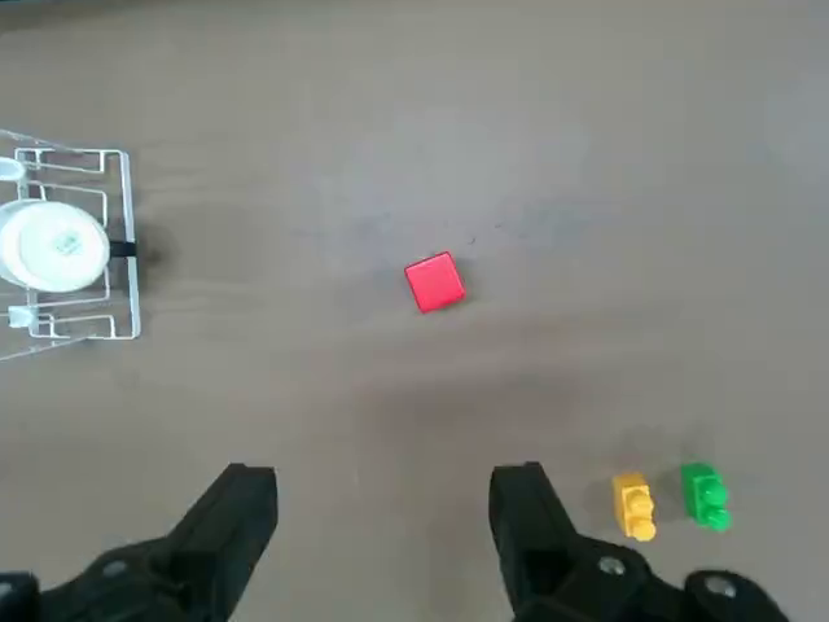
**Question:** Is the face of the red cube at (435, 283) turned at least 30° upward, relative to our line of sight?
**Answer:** no

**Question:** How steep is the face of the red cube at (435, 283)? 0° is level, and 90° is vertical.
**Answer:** 11°

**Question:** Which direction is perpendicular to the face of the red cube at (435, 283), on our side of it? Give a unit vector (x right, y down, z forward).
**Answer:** [-0.01, 0.31, -0.95]

